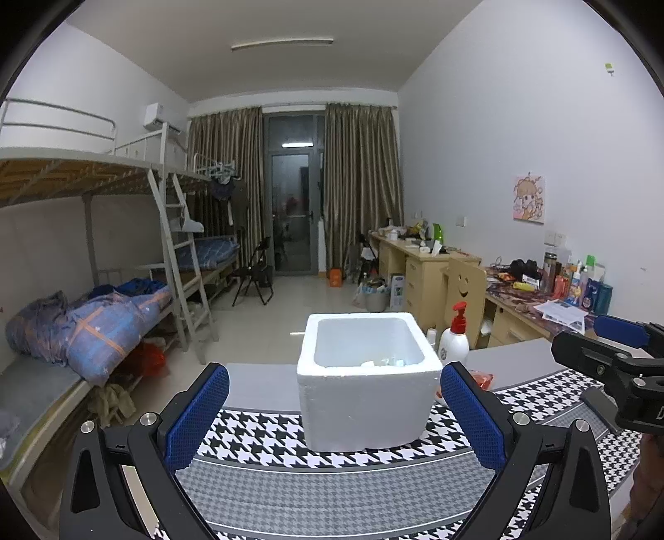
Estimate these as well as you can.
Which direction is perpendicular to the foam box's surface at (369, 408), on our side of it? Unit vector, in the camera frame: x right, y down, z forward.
x=0.00, y=0.27, z=-0.96
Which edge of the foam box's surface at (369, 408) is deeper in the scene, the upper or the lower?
Lower
